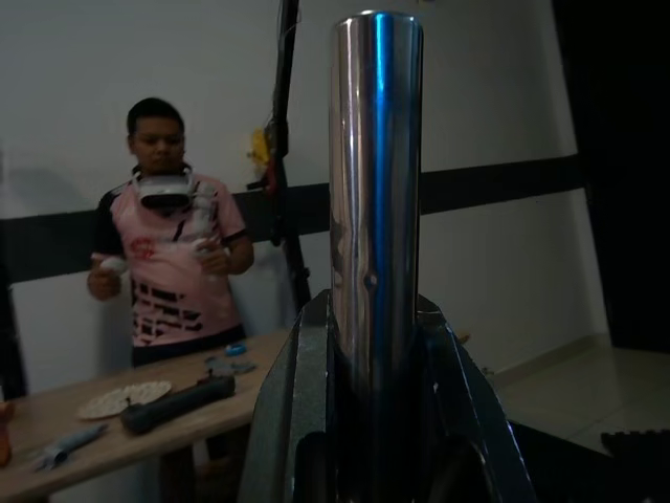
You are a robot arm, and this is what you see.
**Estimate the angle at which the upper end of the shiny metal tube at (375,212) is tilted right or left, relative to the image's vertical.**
1 degree right.

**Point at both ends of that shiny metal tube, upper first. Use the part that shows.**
(379,12) and (371,397)

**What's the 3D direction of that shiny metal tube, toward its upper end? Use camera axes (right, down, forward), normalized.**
(0.02, -1.00, -0.01)

